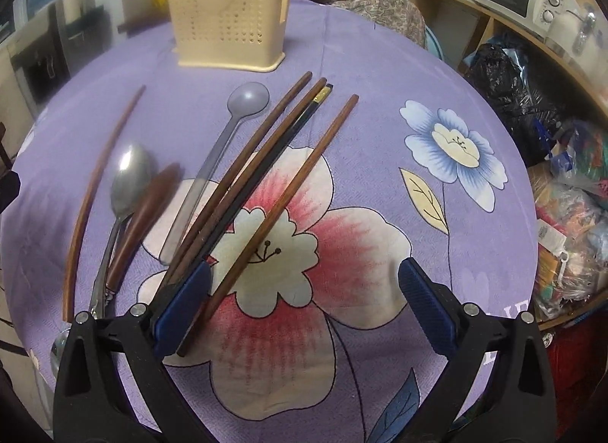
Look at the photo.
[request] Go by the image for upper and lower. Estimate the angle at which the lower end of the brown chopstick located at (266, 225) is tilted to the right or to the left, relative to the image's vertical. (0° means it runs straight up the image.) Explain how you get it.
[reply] Ends: lower (180, 355); upper (358, 96)
Result: 34 degrees left
